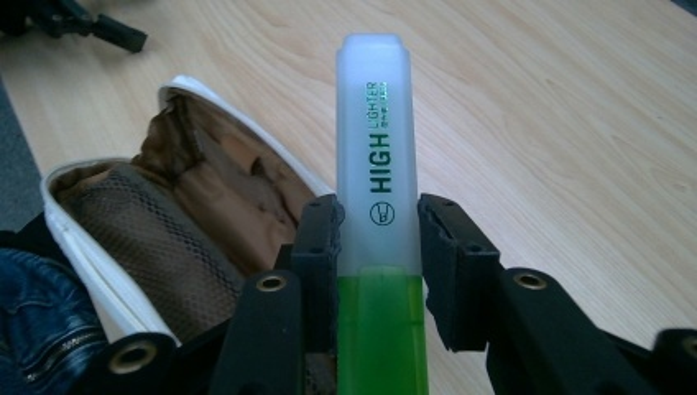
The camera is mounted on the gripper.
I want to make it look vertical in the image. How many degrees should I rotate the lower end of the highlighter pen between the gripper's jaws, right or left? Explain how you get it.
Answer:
Ends: lower 382,394; upper 374,33
Result: Turn it left by 1 degree.
